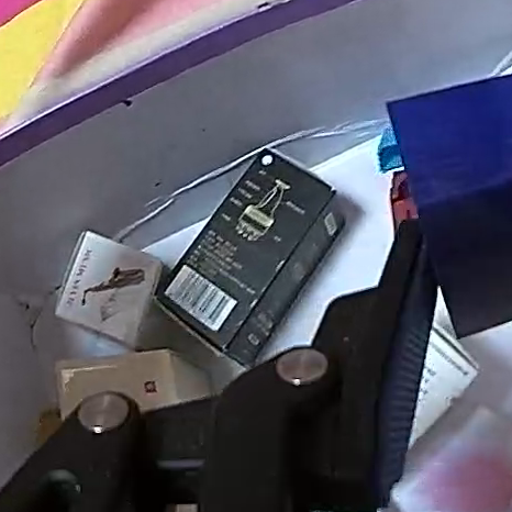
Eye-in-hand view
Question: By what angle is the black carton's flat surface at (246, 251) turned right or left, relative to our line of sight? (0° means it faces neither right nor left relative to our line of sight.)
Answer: 14 deg left

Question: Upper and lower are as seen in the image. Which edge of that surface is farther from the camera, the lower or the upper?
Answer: upper

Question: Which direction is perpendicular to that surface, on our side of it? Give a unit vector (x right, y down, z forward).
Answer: (-0.21, -0.31, -0.93)

